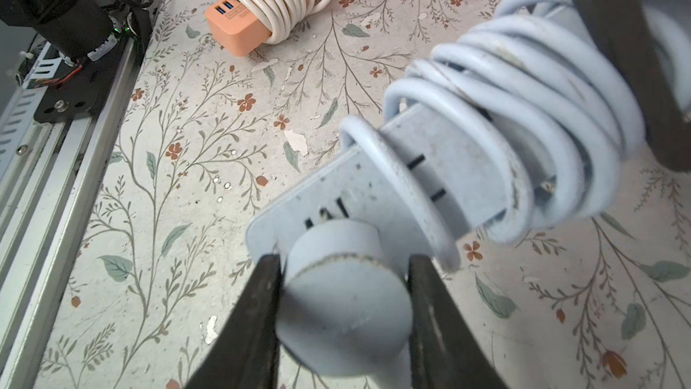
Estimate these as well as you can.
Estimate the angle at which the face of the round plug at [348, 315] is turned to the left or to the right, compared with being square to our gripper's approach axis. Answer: Right by 1 degree
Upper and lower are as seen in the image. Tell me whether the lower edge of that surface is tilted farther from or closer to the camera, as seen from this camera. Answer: Farther
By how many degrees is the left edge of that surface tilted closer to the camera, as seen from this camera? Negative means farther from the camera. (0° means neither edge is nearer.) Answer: 1
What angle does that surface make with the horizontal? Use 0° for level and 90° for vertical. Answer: 45 degrees
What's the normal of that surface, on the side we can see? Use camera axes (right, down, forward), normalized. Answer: [0.01, 0.42, -0.91]
